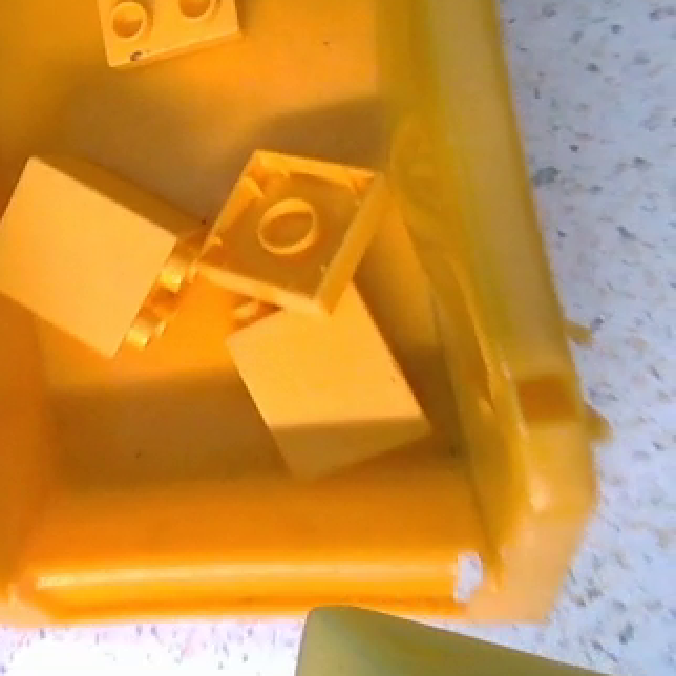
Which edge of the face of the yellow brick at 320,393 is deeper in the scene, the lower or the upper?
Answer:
the lower edge
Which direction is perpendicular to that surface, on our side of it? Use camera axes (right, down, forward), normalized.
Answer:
x=-0.03, y=0.16, z=-0.99
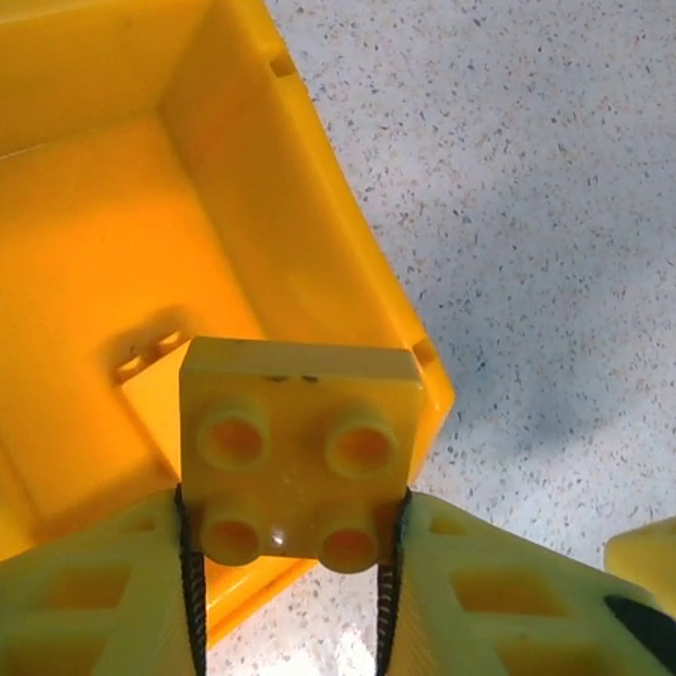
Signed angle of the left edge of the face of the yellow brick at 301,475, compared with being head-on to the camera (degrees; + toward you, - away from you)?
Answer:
2
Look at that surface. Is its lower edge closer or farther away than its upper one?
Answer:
farther away
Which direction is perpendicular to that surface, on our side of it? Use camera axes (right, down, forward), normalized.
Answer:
x=0.10, y=0.30, z=-0.95
